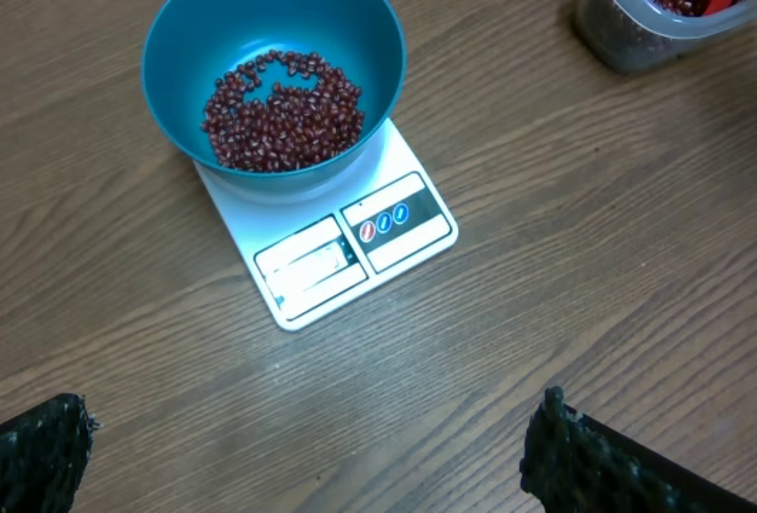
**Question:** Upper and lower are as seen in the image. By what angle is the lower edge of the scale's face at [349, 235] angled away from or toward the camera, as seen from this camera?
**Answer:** 13 degrees toward

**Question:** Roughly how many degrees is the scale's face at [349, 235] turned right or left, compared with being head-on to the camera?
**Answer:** 6 degrees right

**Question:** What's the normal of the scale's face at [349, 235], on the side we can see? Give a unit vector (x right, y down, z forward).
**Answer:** (0.16, -0.17, -0.97)

